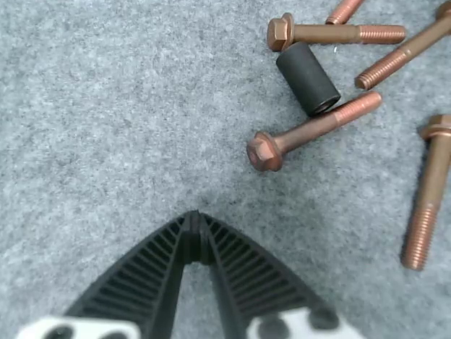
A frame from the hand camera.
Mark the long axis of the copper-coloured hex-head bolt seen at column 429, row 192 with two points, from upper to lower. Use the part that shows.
column 446, row 114 and column 412, row 269
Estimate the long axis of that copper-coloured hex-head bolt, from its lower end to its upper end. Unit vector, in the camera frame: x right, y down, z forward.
x=0.32, y=-0.93, z=0.18
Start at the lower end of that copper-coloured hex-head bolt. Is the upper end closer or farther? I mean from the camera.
Farther.
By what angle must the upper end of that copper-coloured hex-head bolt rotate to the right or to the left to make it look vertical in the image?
Turn it left by 12 degrees.
